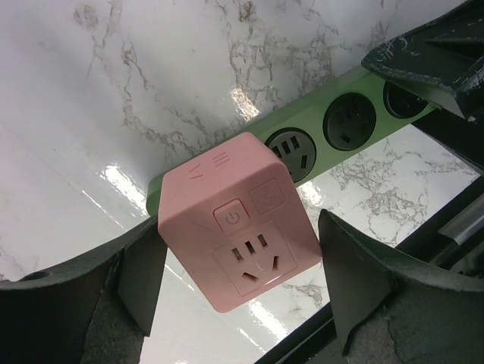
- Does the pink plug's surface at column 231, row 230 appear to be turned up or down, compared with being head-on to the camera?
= Down.
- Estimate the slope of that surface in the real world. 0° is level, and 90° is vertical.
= 3°.
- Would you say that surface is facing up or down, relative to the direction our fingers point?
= Up.
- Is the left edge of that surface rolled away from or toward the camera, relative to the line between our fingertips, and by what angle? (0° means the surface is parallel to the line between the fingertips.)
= 11° toward.
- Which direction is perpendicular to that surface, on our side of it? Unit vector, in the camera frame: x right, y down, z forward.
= x=0.17, y=0.30, z=-0.94
